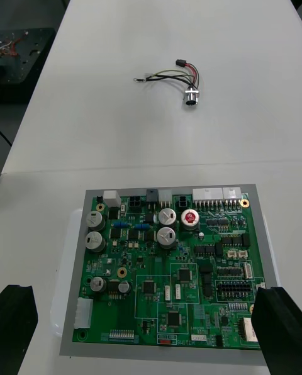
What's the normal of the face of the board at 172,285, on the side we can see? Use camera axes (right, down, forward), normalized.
[-0.12, -0.44, -0.89]
